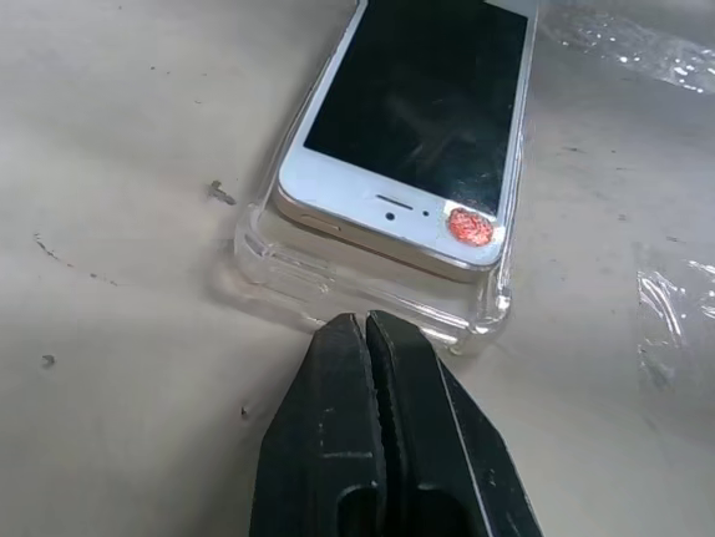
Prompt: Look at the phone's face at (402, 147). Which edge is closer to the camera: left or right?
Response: left

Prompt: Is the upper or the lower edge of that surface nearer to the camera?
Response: lower

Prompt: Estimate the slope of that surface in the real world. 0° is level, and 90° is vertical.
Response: 3 degrees

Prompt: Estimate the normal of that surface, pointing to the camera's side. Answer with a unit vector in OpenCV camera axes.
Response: (0.23, -0.53, -0.81)

